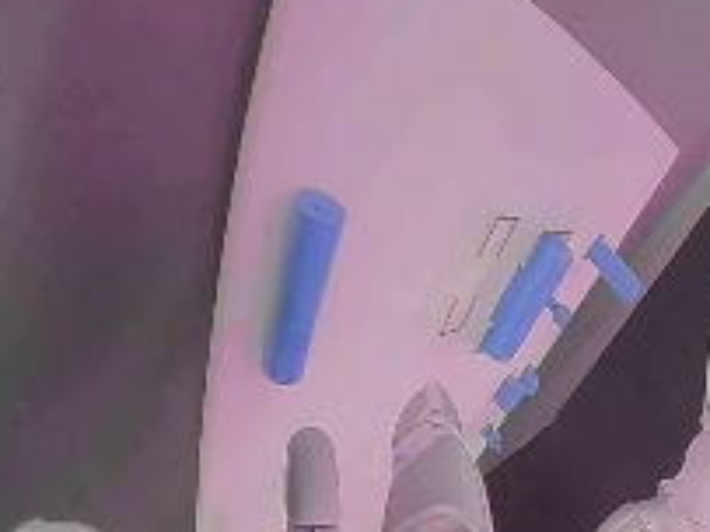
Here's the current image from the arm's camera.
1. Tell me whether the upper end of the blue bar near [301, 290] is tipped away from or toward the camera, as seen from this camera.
toward the camera
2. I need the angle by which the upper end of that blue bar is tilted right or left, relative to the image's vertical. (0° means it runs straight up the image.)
right by 14°
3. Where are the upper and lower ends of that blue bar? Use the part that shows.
[326, 195] and [280, 383]
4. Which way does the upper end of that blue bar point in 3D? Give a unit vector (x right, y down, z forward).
(0.32, -0.83, -0.46)
